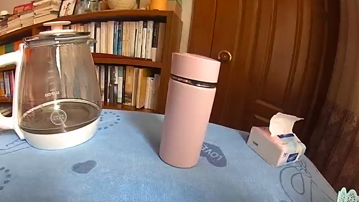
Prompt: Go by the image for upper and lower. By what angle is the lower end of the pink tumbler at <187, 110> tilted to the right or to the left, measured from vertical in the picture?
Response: 9 degrees to the left.

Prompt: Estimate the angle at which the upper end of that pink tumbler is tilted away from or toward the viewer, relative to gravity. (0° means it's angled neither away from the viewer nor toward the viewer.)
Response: 1 degree toward the viewer.

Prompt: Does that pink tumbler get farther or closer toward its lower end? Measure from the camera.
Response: Farther.

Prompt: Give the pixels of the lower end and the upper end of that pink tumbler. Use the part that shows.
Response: <177, 167> and <194, 54>

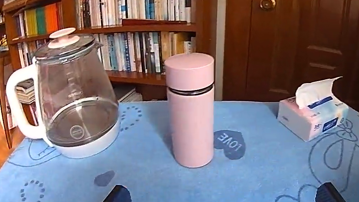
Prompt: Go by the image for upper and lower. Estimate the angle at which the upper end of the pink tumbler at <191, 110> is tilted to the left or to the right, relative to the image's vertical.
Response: 2 degrees to the left.

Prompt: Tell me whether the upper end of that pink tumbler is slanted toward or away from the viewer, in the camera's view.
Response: Toward the viewer.

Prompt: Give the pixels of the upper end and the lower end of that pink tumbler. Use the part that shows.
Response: <190, 53> and <194, 167>

